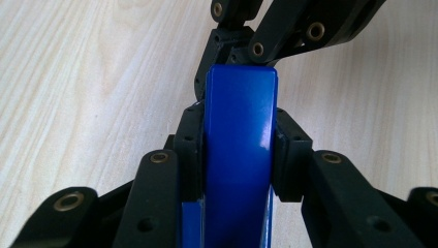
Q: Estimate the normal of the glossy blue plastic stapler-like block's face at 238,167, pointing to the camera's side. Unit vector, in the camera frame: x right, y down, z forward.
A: x=0.00, y=0.13, z=-0.99
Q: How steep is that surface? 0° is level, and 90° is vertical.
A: 22 degrees
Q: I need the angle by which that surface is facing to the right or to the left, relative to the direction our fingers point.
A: 0 degrees
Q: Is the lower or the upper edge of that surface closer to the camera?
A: upper
